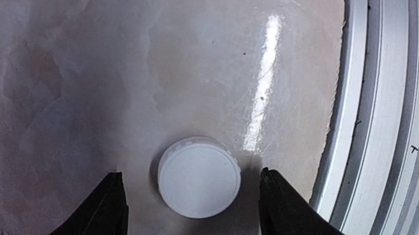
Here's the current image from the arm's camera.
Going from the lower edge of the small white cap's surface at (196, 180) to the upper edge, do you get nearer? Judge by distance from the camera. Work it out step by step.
Normal (right, down, forward): x=0.14, y=0.08, z=-0.99
Result: Yes.

